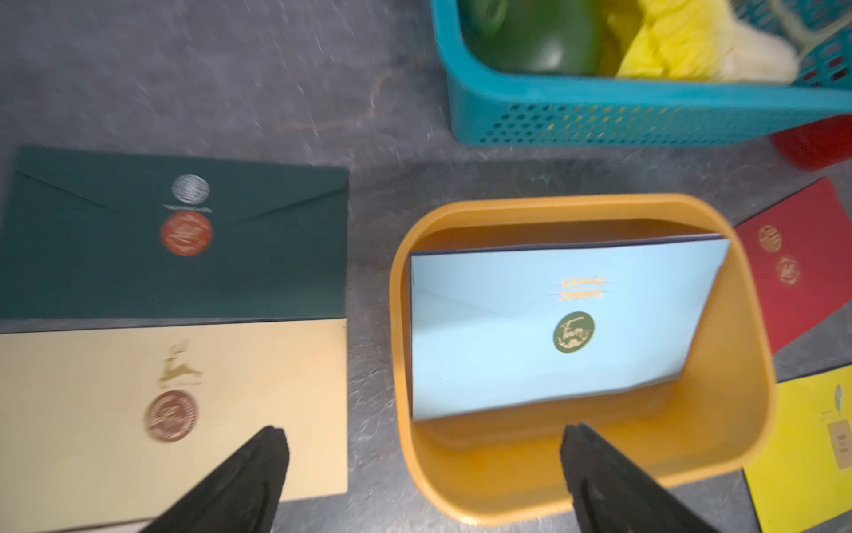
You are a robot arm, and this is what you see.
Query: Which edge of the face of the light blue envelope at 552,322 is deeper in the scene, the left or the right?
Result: The right edge
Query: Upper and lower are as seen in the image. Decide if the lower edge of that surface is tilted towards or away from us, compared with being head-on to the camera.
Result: Away
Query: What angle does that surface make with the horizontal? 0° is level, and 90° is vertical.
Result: 28°
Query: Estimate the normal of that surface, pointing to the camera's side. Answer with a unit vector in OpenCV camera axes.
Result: (0.21, 0.33, -0.92)
